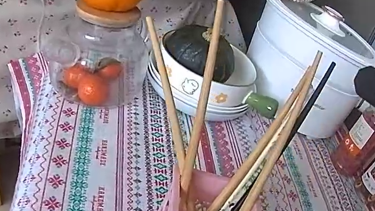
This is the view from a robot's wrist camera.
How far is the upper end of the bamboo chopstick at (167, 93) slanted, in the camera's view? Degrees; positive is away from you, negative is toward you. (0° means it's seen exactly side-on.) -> -14
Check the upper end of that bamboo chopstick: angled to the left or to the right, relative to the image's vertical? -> left
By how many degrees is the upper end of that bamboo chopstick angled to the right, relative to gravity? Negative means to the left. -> -32
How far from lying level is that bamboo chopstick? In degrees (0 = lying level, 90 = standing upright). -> 55 degrees
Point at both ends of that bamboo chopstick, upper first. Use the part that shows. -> (148, 15) and (184, 172)
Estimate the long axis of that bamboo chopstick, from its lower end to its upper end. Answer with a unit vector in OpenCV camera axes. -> [-0.18, -0.95, -0.27]
